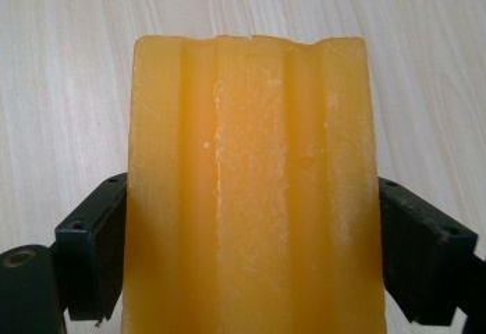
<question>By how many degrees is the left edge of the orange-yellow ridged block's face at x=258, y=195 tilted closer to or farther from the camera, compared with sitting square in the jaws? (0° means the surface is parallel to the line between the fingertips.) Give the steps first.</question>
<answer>Normal (right, down, forward): (0.06, -0.11, -0.99)
Line between the fingertips: (1.00, 0.01, 0.09)
Result: Farther from the camera by 2 deg.</answer>
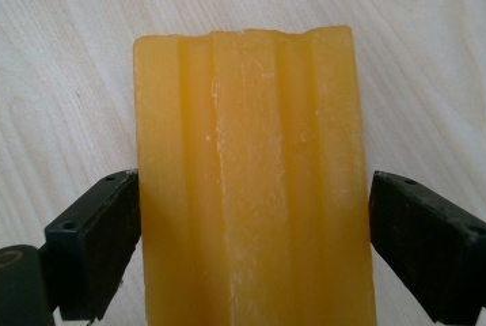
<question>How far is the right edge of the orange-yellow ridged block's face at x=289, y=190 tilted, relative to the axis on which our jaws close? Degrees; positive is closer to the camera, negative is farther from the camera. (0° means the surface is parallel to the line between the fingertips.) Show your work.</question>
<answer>Normal (right, down, forward): (0.14, -0.04, -0.99)
Line between the fingertips: (1.00, 0.01, 0.07)
Result: -4</answer>
